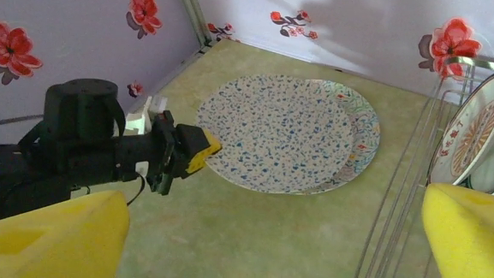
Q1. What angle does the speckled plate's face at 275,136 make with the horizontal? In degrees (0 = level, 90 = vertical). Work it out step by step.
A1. Normal (right, down, forward): (0.02, -0.65, -0.76)
Up: (-0.24, -0.60, -0.76)
Result: 15°

